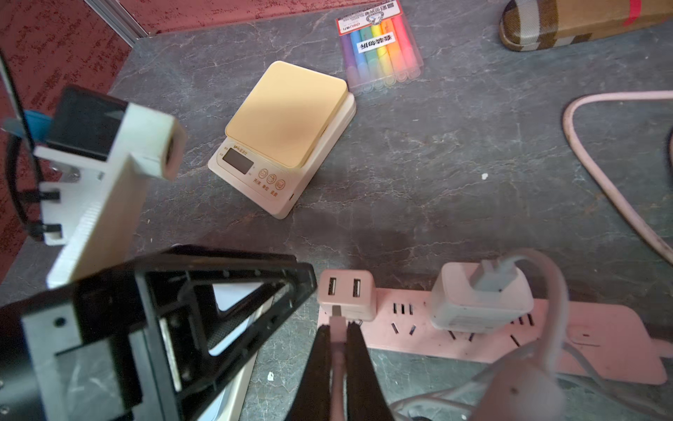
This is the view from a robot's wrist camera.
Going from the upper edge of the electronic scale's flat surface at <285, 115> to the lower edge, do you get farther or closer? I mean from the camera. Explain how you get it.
Normal (right, down, forward): (-0.21, -0.32, -0.92)
Result: Closer.
